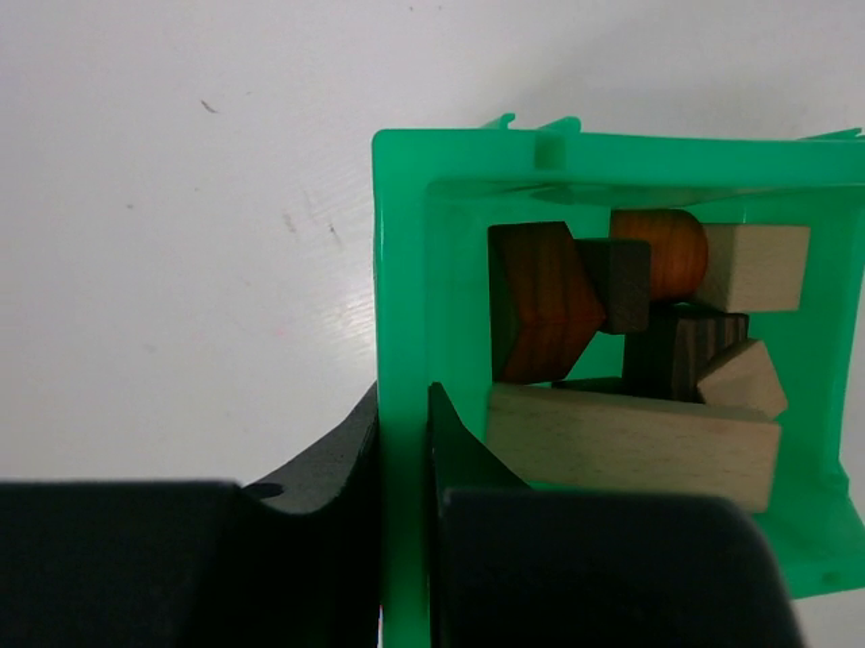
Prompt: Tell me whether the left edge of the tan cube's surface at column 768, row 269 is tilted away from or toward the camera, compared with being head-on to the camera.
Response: Toward the camera

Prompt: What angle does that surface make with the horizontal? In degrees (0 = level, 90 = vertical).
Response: 20 degrees

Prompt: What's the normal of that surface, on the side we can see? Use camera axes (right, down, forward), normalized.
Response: x=0.11, y=0.18, z=-0.98

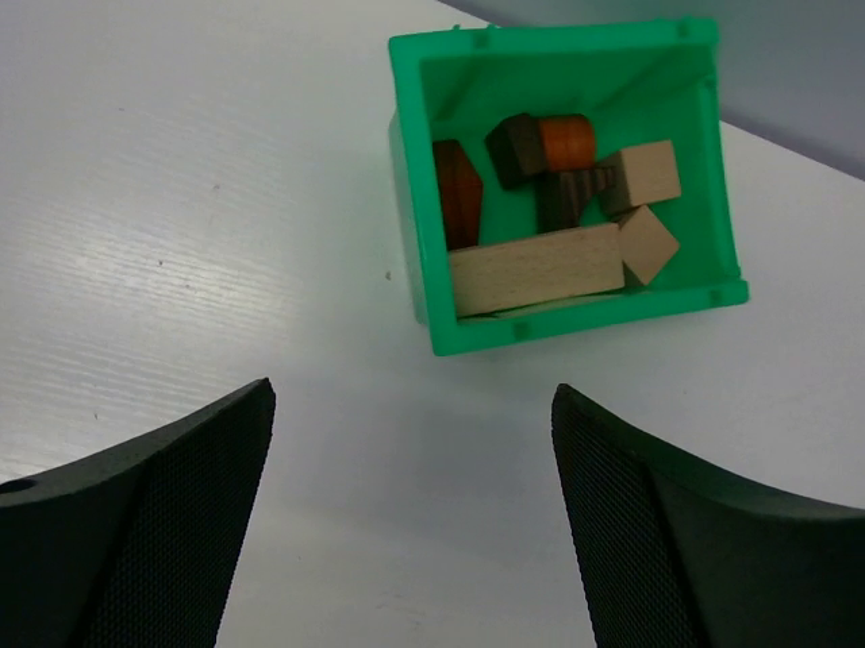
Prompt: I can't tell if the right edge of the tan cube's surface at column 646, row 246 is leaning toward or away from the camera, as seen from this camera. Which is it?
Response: Away from the camera

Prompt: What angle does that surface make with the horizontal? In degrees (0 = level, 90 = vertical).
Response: 4 degrees

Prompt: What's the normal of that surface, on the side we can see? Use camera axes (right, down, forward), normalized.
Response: x=0.22, y=0.07, z=-0.97

